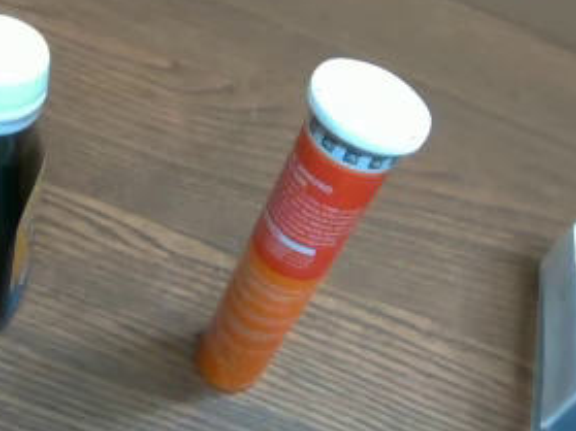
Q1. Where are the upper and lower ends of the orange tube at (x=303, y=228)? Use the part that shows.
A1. (x=388, y=73) and (x=215, y=386)

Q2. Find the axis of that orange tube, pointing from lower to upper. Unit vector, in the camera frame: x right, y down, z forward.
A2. x=0.32, y=-0.63, z=-0.71

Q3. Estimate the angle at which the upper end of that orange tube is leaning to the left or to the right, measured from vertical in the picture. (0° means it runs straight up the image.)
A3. 29° to the right

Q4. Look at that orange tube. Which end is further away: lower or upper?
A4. the lower end

